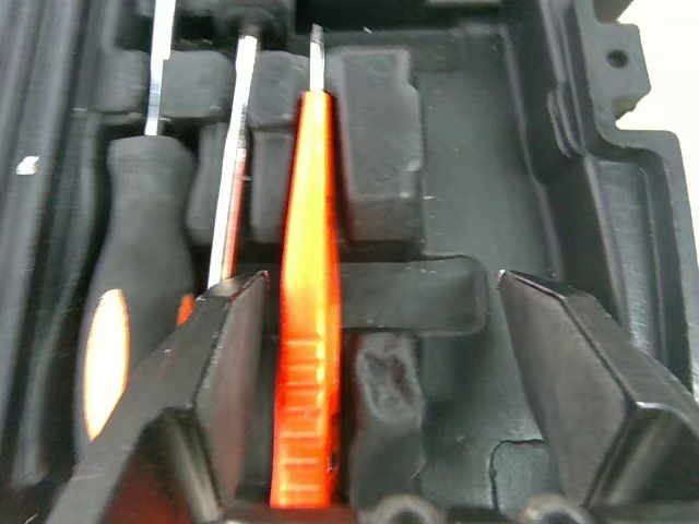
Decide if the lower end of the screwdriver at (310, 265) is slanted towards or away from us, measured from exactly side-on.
Towards us
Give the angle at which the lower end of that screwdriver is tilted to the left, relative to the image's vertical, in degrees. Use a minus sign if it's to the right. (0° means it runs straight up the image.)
1
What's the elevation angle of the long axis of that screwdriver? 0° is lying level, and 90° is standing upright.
3°
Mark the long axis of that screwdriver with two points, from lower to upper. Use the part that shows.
(304, 507) and (316, 25)
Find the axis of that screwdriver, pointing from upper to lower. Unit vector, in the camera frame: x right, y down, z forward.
x=0.00, y=0.97, z=-0.24
